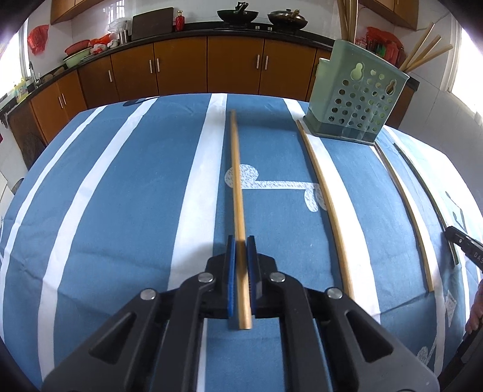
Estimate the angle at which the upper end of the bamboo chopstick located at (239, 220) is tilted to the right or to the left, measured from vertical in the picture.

left by 3°

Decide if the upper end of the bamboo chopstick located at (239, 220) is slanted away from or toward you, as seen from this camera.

away

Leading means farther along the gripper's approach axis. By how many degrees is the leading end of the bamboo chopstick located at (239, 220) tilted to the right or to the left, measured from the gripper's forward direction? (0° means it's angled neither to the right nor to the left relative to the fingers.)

left by 3°

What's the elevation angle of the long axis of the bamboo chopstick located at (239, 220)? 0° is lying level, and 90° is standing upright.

2°

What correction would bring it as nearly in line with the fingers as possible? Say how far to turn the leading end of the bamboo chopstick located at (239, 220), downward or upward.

turn it down by 35°

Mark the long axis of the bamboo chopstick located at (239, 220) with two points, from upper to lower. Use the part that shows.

(233, 110) and (245, 329)

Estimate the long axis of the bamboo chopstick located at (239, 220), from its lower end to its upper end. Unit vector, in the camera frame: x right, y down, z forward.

x=-0.05, y=-0.77, z=0.64

